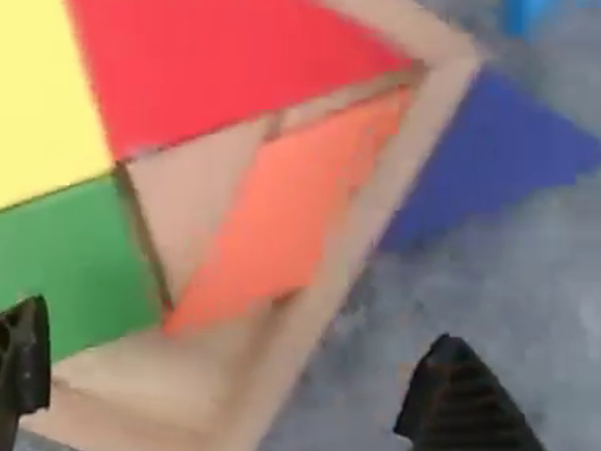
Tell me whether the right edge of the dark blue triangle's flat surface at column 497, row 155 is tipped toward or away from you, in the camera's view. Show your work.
Normal (right, down, forward): (0.44, 0.23, -0.87)
Result: Away

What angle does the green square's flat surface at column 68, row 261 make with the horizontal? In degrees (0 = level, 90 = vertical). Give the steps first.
Normal (right, down, forward): (0.41, 0.24, -0.88)
Up: (0.41, 0.22, -0.89)
Result: 1°

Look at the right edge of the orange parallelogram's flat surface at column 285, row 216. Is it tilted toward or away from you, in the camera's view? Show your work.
Normal (right, down, forward): (0.42, 0.24, -0.87)
Result: Away

